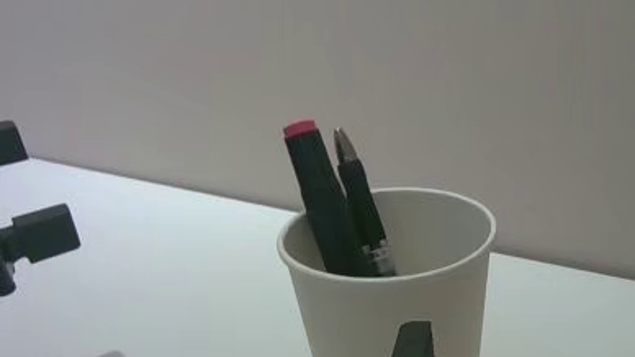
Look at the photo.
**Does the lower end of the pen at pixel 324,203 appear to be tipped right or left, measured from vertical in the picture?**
right

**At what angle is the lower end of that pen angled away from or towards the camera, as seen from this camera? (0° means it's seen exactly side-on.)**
1° towards

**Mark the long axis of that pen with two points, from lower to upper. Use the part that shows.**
351,282 and 297,122

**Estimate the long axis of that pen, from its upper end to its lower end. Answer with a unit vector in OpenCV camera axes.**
[0.30, 0.95, -0.05]

